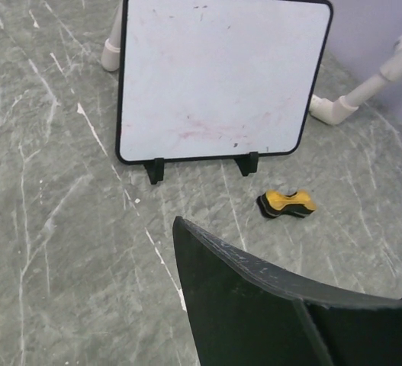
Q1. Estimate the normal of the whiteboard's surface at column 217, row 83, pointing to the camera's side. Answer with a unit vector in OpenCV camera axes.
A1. [0.53, 0.36, -0.77]

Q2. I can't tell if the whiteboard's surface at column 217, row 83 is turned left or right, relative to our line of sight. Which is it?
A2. Right

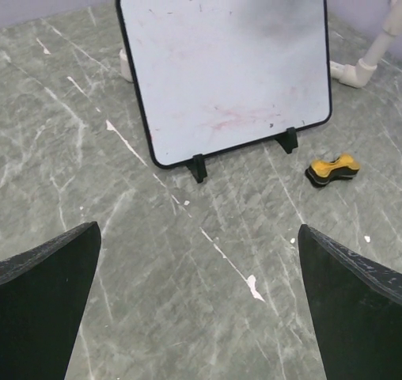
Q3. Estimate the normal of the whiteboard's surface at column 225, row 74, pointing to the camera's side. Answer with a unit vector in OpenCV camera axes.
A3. [0.41, 0.24, -0.88]

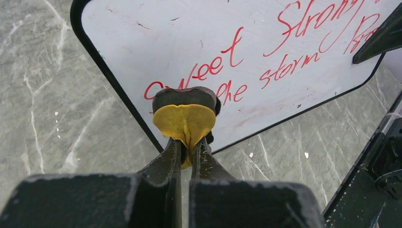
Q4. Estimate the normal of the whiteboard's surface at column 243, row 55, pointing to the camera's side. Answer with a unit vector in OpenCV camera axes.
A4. [0.34, 0.66, -0.67]

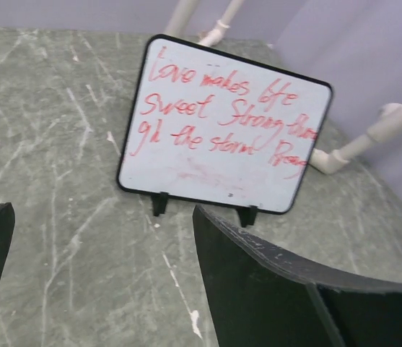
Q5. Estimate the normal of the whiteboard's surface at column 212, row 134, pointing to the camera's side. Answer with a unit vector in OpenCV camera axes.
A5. [0.43, 0.27, -0.86]

